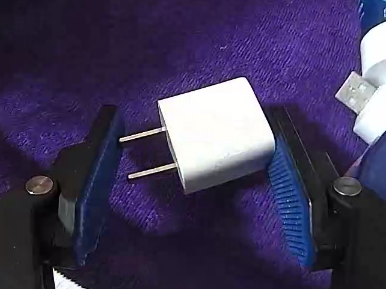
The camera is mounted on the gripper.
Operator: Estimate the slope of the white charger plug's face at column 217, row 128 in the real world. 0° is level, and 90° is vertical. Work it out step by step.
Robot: Normal (right, down, forward): x=-0.02, y=-0.29, z=-0.96
Up: x=-0.07, y=-0.27, z=-0.96
Result: 3°.
